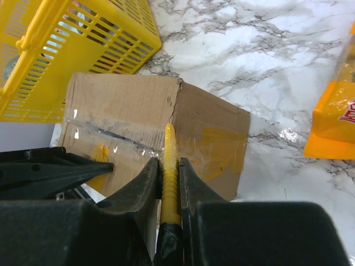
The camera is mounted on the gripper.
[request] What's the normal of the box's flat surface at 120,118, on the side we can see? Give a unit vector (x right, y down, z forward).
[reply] x=-0.62, y=-0.02, z=-0.78
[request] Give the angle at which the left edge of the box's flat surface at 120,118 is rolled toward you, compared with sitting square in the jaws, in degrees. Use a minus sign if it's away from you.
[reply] -38
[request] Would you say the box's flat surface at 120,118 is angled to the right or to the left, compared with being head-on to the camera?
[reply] Left
